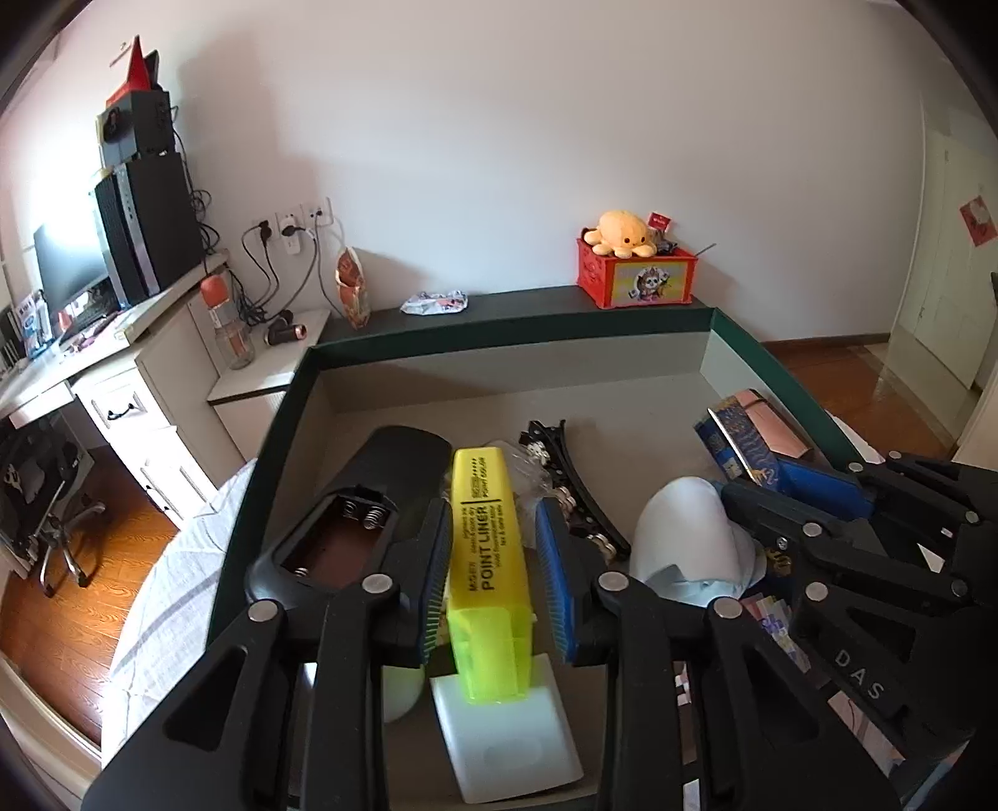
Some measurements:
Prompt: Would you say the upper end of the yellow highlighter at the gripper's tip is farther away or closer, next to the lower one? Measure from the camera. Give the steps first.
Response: Ends: upper (480, 447); lower (497, 702)
Axis, lower to upper (right, down, forward): (-0.08, -0.61, 0.79)
Result: Farther away.

